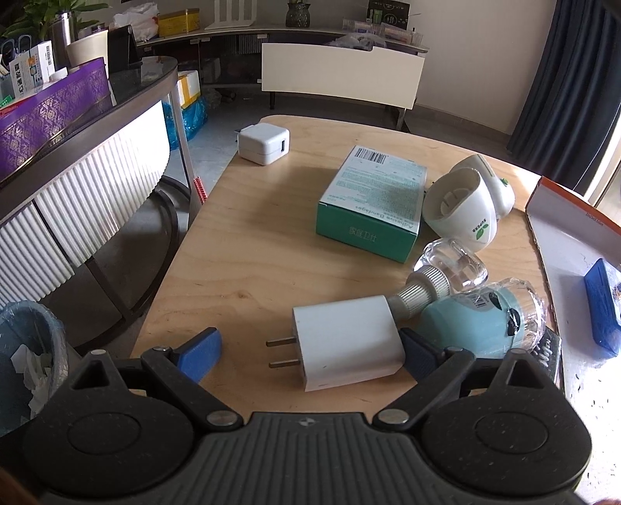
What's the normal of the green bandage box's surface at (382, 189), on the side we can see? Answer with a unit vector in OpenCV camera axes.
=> x=0.06, y=-0.66, z=-0.75
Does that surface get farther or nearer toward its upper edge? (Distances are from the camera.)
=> Farther.
